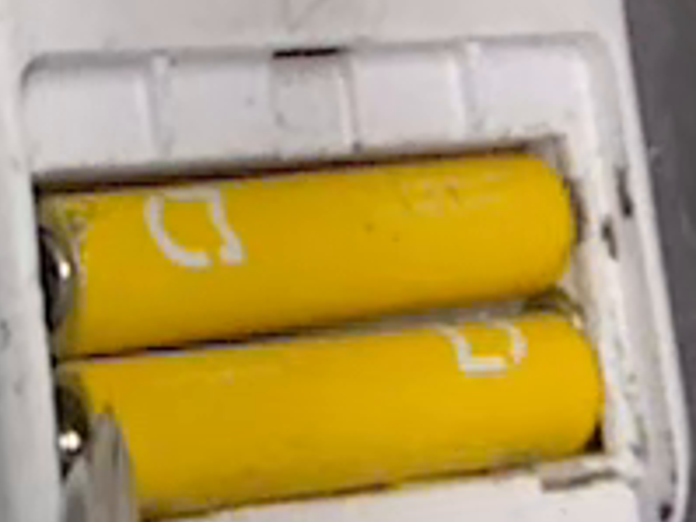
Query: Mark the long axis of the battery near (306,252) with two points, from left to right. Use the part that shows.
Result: (42,285) and (575,219)
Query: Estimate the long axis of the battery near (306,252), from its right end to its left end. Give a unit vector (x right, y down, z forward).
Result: [-0.90, 0.11, -0.42]
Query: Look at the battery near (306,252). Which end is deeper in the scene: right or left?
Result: The right end.
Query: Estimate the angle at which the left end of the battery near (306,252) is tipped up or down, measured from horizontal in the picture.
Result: Down by 7 degrees.
